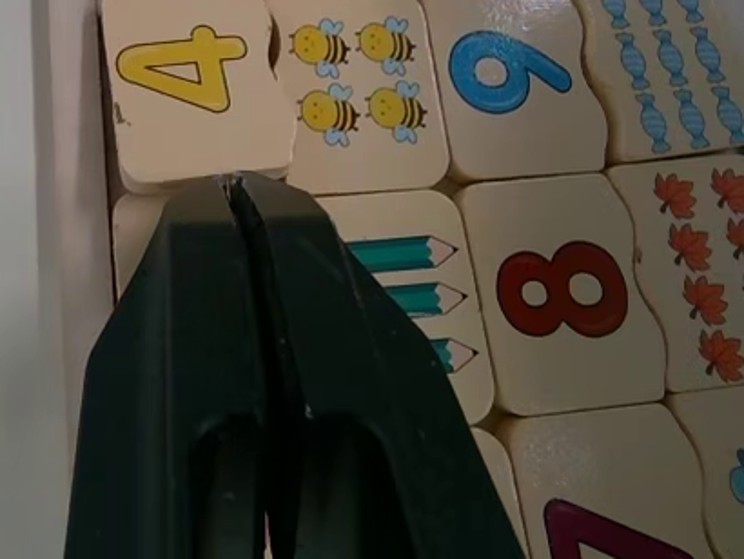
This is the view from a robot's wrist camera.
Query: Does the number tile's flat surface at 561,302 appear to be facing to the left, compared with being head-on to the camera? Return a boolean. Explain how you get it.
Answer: Normal (right, down, forward): (0.34, -0.08, -0.94)
Result: false
